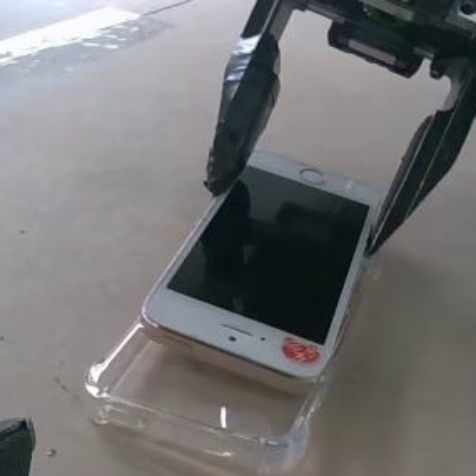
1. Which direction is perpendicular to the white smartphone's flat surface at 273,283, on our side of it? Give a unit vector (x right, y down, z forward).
(0.19, -0.81, -0.56)
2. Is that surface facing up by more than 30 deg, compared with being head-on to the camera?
yes
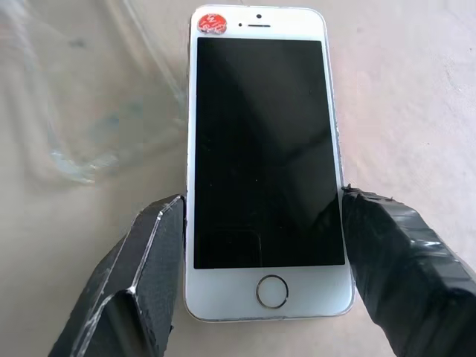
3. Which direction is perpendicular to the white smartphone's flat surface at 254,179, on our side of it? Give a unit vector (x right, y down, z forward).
(0.06, -0.25, -0.96)
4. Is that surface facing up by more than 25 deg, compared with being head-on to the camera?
no
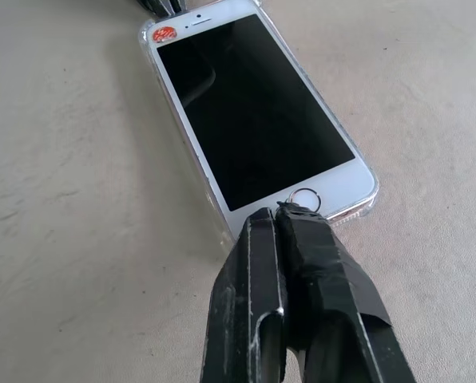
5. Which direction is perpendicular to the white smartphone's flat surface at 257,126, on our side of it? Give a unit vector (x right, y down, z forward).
(-0.06, -0.41, -0.91)
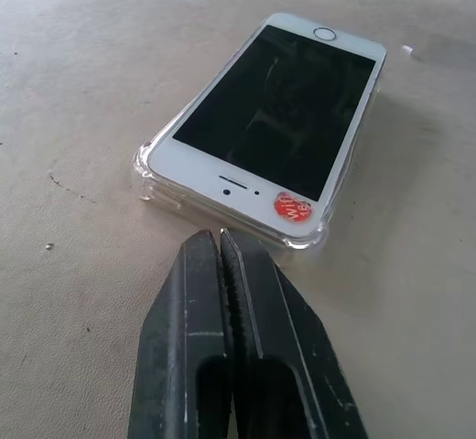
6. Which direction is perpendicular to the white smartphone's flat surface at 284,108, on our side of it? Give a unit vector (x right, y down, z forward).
(0.21, -0.54, -0.82)
